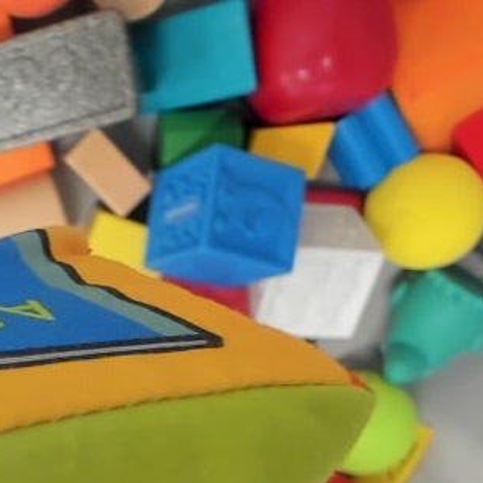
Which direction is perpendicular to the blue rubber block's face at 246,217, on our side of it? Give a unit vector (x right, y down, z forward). [0.60, -0.16, -0.78]
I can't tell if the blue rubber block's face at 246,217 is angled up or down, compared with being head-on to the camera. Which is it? up
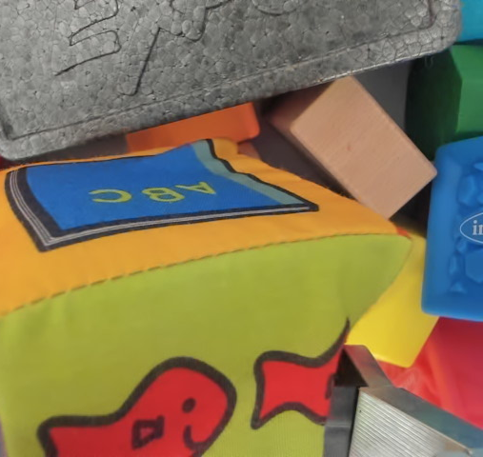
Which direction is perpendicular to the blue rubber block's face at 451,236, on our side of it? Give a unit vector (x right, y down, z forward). [-0.81, -0.15, -0.56]
